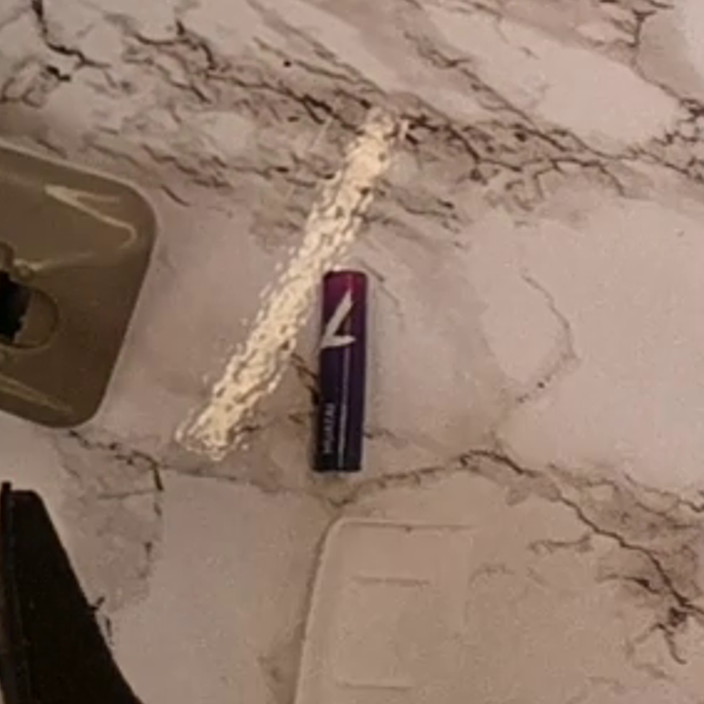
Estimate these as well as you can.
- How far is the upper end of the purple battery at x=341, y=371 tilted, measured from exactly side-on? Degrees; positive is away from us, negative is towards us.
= 7
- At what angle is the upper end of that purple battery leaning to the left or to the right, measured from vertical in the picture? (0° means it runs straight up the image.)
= right by 1°
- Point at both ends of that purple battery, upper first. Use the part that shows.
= x=341, y=271 and x=337, y=471
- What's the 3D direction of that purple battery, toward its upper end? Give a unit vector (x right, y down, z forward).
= [-0.02, -0.99, 0.14]
